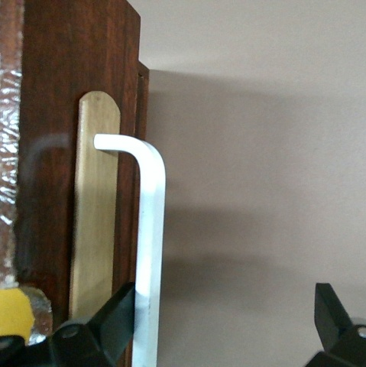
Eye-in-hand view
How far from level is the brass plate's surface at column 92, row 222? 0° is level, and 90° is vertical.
85 deg.
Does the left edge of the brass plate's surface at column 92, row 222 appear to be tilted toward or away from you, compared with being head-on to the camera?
Toward.
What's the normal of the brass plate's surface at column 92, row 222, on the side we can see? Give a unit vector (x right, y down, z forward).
(0.89, 0.01, -0.45)
